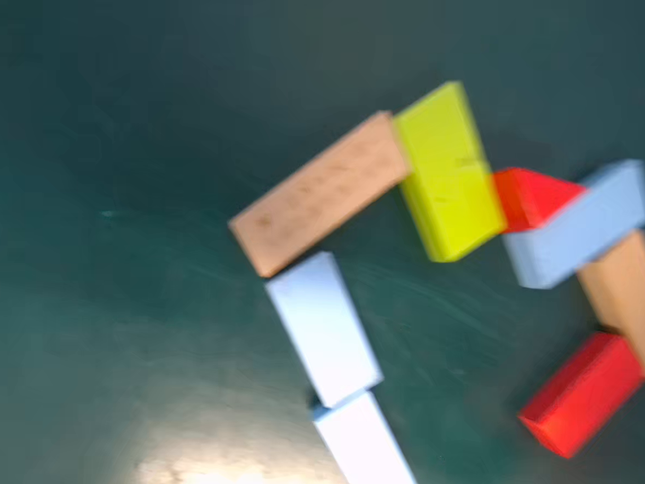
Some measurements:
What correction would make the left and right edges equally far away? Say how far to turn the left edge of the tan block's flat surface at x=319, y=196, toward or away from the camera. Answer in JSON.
{"turn": "away", "degrees": 12}
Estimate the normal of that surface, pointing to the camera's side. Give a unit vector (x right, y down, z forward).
(0.21, 0.01, -0.98)
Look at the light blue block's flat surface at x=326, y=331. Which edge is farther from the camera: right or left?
right
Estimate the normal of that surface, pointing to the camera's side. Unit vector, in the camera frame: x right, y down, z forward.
(0.21, 0.00, -0.98)
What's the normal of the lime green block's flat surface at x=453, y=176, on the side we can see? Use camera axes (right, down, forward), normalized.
(0.22, 0.01, -0.98)
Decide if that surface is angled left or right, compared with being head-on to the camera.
right
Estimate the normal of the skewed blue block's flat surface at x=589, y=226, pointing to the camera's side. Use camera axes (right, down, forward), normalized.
(0.24, 0.02, -0.97)
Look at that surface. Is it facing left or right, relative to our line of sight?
right
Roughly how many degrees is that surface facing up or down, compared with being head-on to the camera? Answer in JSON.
{"direction": "down", "degrees": 4}
